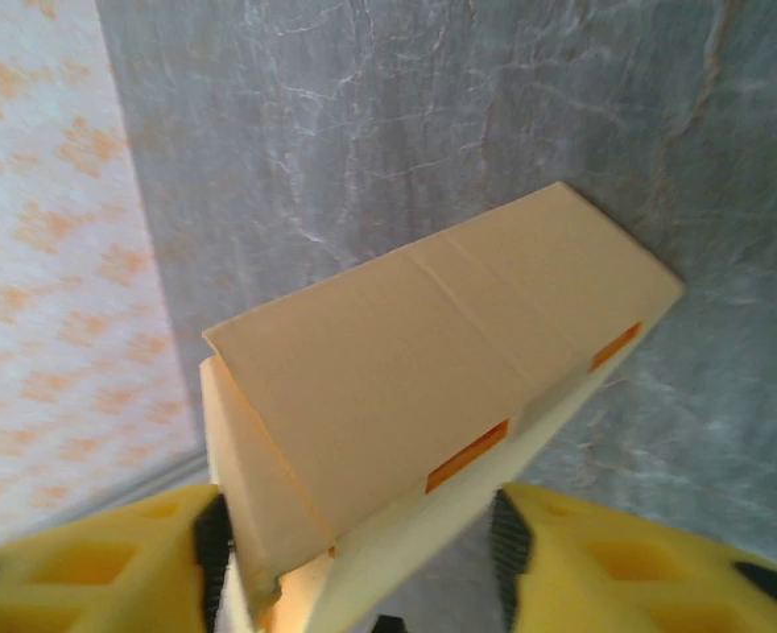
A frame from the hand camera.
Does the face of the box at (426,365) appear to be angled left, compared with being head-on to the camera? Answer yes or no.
No.
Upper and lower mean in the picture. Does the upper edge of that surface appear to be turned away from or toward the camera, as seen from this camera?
Away from the camera.
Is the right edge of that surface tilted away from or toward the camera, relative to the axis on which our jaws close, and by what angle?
Away from the camera by 7°.
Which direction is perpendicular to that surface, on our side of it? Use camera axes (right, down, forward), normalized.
[0.17, -0.58, -0.80]
